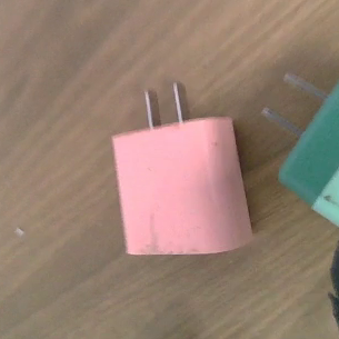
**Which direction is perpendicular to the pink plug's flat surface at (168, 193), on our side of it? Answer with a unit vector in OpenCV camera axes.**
[-0.50, 0.08, -0.86]

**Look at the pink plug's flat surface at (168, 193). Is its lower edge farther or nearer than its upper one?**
Farther.

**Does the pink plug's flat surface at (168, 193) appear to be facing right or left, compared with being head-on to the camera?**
Left.

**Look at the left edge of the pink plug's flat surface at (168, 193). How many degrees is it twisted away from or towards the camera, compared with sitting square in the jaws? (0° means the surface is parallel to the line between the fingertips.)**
Away from the camera by 34°.

